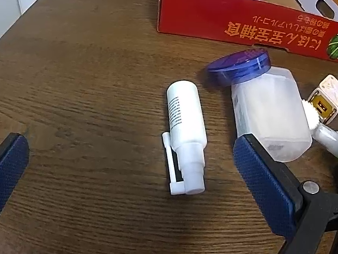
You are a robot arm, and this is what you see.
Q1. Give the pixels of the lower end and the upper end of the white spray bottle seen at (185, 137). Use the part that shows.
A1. (187, 194) and (182, 80)

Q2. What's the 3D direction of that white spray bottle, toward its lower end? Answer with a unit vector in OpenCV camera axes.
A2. (0.03, 0.92, -0.39)

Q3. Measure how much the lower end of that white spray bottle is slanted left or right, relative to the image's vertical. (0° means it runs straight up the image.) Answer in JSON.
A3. {"direction": "right", "degrees": 3}

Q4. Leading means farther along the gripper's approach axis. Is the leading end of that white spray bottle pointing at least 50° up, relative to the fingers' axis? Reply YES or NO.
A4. NO

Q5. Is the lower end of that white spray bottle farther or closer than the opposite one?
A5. Closer

